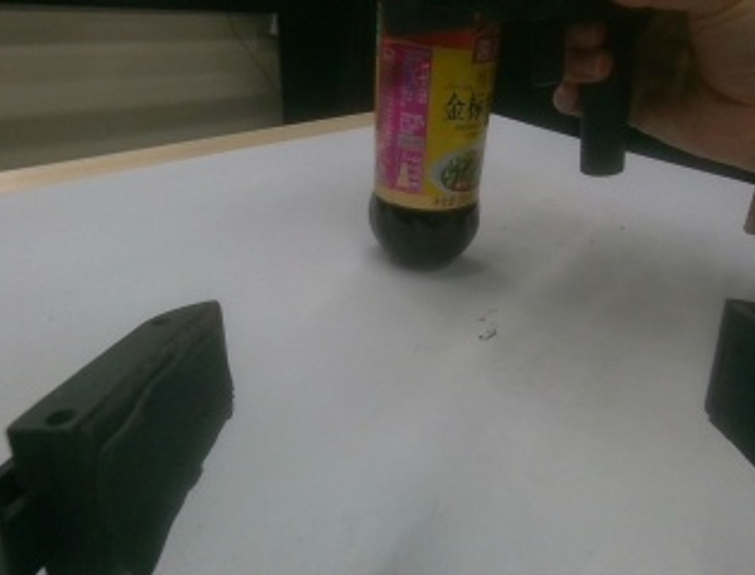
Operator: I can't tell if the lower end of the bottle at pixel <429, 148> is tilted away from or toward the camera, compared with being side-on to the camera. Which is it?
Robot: Away from the camera.
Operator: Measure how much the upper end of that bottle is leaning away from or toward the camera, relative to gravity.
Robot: 1° away from the camera.
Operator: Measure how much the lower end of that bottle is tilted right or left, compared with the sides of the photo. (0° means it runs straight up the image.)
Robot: 3° left.
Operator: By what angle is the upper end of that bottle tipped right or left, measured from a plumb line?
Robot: 4° left.
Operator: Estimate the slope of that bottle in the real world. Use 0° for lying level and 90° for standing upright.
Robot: 86°.
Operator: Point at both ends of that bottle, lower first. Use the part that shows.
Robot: <423, 268> and <435, 14>
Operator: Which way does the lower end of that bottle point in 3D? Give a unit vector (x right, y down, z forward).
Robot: (0.00, 0.86, 0.51)
